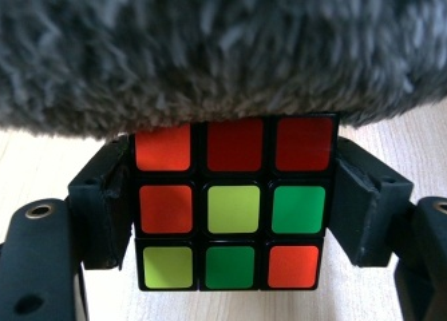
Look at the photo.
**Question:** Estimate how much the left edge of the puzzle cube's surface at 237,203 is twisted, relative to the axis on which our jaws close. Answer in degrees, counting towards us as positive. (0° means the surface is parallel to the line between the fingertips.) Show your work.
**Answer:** Normal (right, down, forward): [0.04, 0.26, -0.97]
Line between the fingertips: [1.00, 0.00, 0.05]
Result: -1

